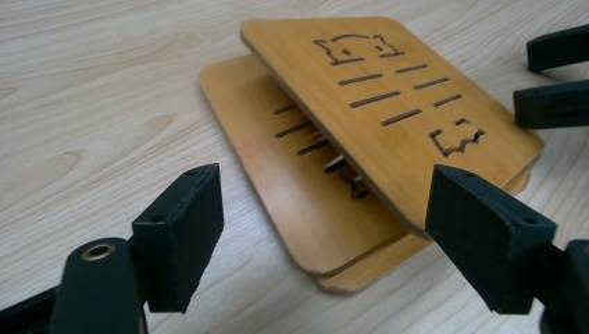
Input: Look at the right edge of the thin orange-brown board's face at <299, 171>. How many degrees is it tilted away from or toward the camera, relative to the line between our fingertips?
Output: 5 degrees away from the camera
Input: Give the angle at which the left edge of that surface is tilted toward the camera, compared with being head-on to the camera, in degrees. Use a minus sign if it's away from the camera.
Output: 6
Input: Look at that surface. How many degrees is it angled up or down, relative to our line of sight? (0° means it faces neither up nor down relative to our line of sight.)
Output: 30 degrees up
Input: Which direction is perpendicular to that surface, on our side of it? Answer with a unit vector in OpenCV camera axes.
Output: [0.08, -0.52, -0.85]
